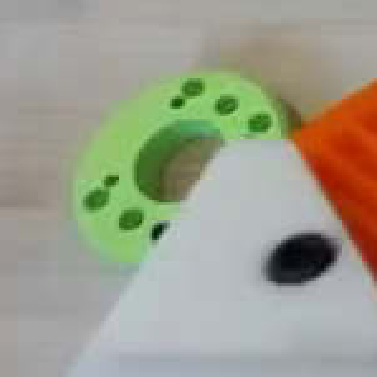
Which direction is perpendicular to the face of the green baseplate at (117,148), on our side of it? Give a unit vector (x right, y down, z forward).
x=-0.45, y=-0.34, z=-0.83
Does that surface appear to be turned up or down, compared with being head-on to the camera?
up
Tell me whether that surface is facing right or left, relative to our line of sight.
left
